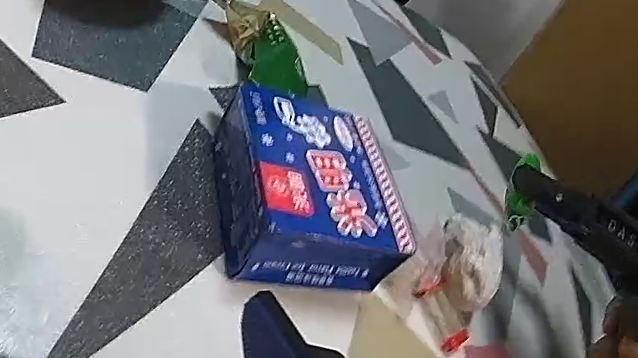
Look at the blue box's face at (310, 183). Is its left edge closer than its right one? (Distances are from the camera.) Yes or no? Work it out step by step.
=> Normal (right, down, forward): [0.53, -0.60, -0.60]
Result: yes
